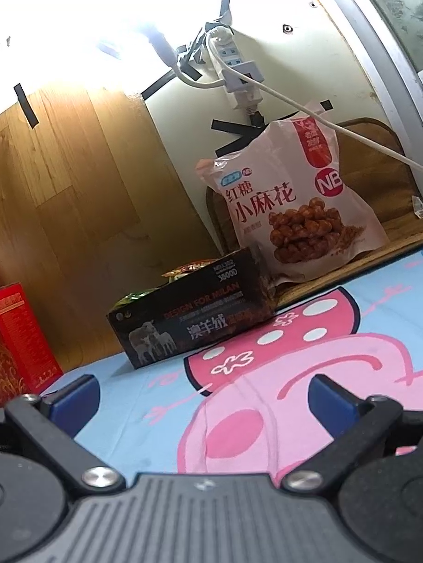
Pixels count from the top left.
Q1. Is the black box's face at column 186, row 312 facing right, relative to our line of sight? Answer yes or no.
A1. No.

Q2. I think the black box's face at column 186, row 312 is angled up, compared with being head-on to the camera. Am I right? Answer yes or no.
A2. No.

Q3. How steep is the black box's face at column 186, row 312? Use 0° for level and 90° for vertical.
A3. 87 degrees.

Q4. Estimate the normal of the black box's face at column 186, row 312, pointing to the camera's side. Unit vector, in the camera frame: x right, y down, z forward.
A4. (-0.24, 0.20, -0.95)

